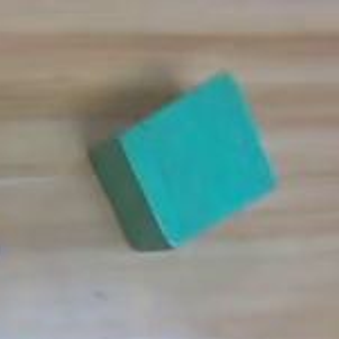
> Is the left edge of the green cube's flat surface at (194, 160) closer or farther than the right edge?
closer
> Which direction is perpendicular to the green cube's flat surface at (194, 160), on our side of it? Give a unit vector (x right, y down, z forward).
(0.30, -0.10, -0.95)
